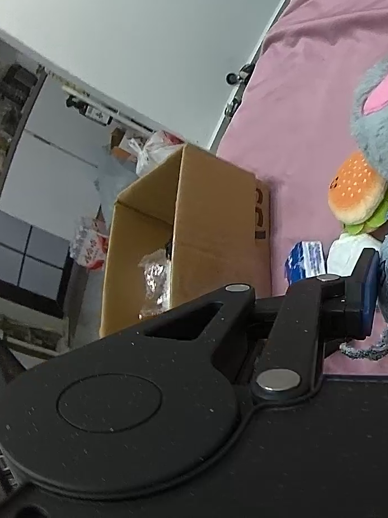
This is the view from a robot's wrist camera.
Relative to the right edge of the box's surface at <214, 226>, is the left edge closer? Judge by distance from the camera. yes
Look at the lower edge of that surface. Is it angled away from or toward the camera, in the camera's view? toward the camera
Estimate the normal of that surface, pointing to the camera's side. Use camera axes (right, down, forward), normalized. [0.47, -0.25, -0.84]
